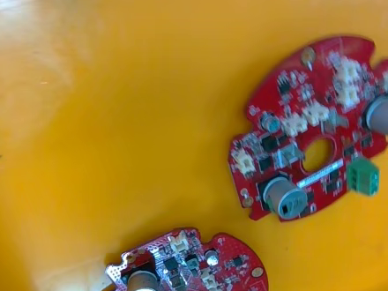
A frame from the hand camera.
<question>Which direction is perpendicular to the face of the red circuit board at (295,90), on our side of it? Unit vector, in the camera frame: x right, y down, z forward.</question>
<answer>x=0.37, y=0.35, z=-0.86</answer>
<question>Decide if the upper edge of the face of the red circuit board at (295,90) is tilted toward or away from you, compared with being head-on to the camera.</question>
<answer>toward me</answer>
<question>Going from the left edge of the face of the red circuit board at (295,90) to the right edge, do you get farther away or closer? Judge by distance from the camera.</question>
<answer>farther away</answer>
